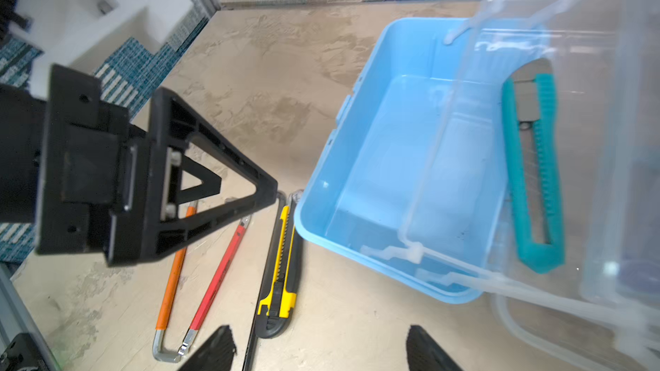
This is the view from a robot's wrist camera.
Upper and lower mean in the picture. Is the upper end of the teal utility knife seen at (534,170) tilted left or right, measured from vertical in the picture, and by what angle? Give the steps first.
Ends: upper (528,62); lower (539,273)
Result: Left by 3 deg.
